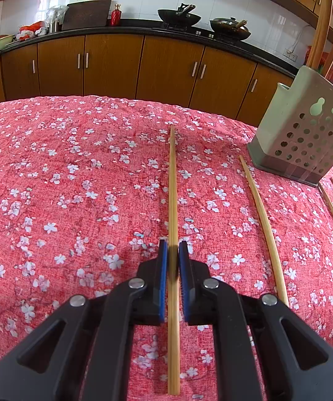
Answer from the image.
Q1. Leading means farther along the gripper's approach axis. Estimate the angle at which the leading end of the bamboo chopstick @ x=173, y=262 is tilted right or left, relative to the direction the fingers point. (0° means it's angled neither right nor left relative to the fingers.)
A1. 0 degrees

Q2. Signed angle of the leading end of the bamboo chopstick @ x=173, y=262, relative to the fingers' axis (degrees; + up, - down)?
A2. 36

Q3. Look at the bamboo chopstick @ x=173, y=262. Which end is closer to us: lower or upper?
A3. lower

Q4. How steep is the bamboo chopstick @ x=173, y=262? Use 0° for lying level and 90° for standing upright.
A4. 0 degrees

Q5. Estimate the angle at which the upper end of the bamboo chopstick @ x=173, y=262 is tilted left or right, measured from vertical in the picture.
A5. 0 degrees

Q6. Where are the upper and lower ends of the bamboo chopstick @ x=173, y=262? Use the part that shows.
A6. x=172, y=125 and x=173, y=395

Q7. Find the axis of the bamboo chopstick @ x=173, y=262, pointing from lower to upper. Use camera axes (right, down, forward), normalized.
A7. [0.02, -0.78, 0.63]

